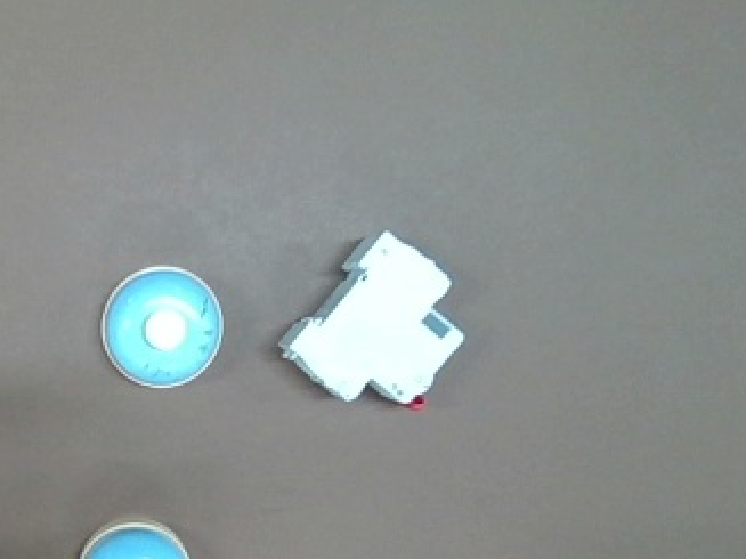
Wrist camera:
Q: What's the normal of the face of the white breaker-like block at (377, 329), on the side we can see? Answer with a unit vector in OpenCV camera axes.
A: (0.26, -0.02, -0.97)
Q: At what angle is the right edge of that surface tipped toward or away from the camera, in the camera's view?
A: 15° away from the camera
